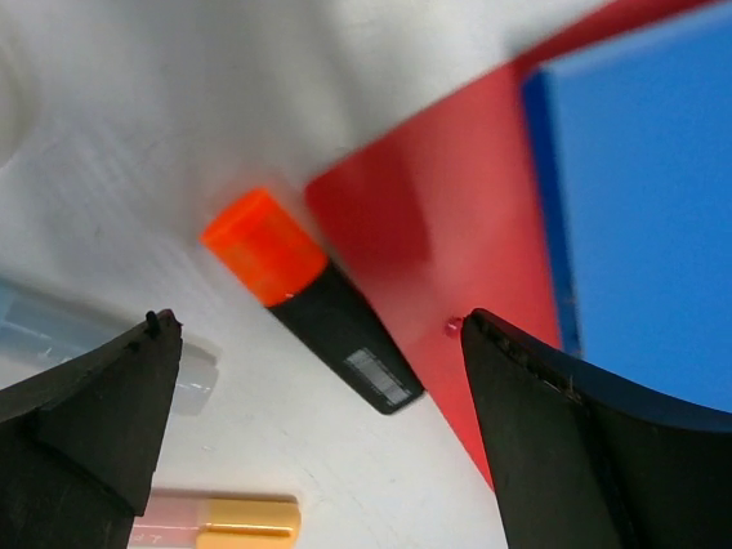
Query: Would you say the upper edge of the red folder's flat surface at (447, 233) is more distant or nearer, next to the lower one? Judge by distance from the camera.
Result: Nearer
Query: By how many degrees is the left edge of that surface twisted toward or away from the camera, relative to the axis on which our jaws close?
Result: Toward by 5°
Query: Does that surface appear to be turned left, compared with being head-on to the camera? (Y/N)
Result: N
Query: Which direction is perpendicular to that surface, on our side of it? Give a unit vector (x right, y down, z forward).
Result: x=0.16, y=0.46, z=-0.87
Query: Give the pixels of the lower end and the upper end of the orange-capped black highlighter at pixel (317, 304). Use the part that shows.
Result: (410, 407) and (228, 205)
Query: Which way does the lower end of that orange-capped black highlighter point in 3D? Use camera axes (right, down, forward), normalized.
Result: x=0.53, y=0.67, z=0.52
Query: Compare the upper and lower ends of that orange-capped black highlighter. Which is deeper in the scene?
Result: Lower
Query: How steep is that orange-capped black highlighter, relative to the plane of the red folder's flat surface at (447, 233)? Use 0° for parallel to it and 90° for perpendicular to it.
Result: 3°
